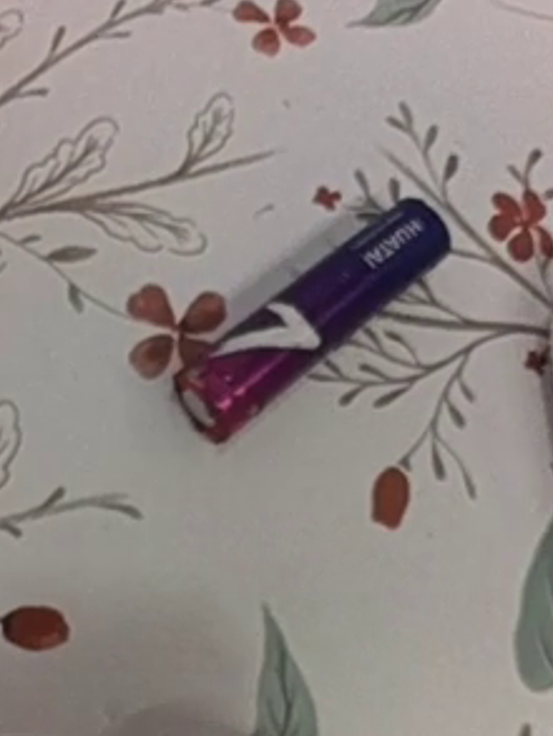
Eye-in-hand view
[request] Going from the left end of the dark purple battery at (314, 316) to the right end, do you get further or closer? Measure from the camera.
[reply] further
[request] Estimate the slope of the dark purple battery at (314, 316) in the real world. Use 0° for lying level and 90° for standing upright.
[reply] 0 degrees
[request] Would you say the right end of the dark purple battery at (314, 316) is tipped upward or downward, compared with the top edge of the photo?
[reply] up
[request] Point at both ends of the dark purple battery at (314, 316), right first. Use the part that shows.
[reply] (438, 215) and (192, 420)
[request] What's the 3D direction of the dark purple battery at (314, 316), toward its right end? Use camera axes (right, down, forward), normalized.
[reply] [0.71, -0.61, 0.37]
